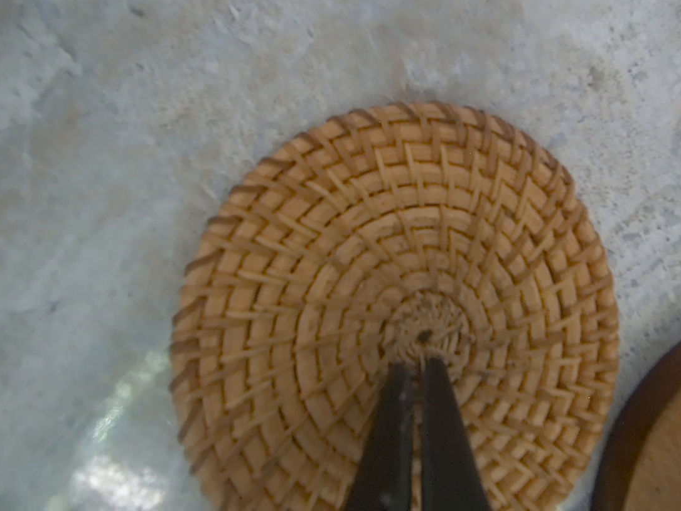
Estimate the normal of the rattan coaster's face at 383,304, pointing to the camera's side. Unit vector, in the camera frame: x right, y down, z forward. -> (0.03, 0.20, -0.98)
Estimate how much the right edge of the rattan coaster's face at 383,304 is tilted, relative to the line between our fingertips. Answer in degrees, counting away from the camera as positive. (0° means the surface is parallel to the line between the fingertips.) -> 11
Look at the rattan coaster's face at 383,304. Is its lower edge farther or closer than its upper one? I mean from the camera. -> Farther.
